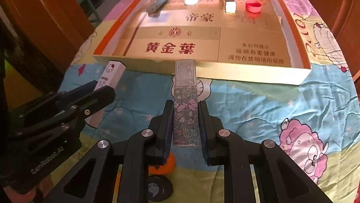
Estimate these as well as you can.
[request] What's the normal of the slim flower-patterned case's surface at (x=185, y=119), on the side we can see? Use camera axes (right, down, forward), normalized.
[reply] [-0.15, -0.35, -0.92]
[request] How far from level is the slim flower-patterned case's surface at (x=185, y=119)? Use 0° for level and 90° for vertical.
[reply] 5 degrees.
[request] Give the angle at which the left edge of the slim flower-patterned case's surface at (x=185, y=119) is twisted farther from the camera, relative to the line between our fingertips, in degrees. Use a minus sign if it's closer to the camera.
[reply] 6
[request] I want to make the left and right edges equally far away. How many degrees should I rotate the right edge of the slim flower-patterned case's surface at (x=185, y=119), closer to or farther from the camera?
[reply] Turn it 7 degrees farther from the camera.
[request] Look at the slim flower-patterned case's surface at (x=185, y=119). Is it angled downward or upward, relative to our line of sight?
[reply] Upward.
